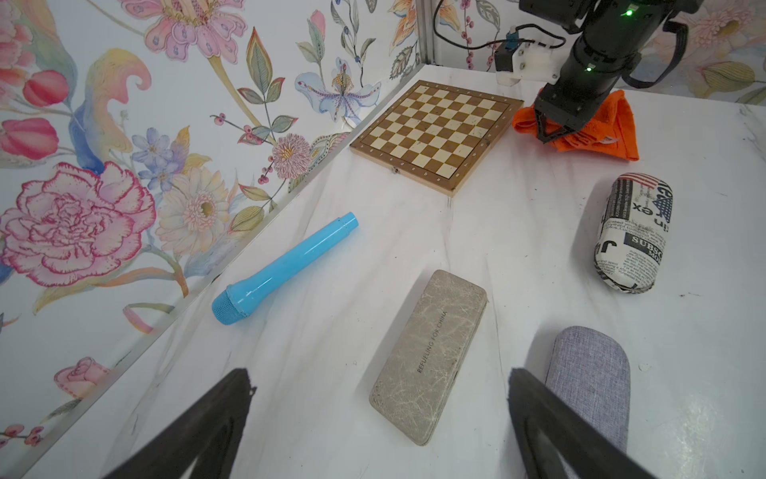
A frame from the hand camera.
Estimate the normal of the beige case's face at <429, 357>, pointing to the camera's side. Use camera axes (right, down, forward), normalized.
[-0.22, -0.55, -0.80]
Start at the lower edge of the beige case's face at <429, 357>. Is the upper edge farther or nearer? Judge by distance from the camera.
farther
